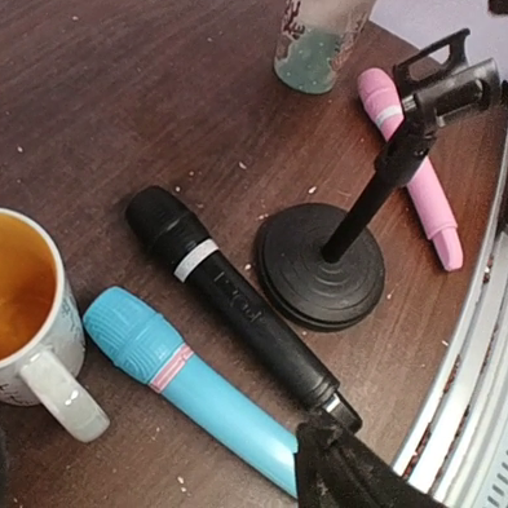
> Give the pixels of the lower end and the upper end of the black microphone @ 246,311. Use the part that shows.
356,430 and 136,194
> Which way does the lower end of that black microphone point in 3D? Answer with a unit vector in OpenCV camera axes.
(0.70, 0.71, -0.09)
